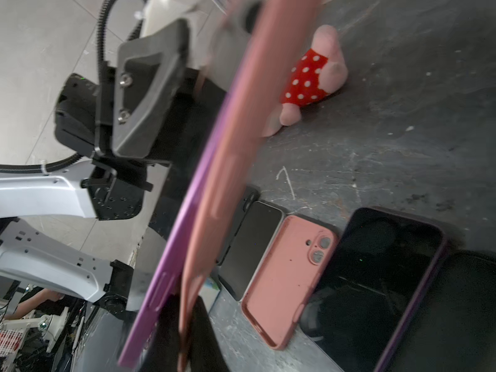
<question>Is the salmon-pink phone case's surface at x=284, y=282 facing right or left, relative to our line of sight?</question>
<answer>Left</answer>
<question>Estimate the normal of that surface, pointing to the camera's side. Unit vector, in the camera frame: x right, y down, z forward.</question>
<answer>[-0.66, -0.44, -0.62]</answer>
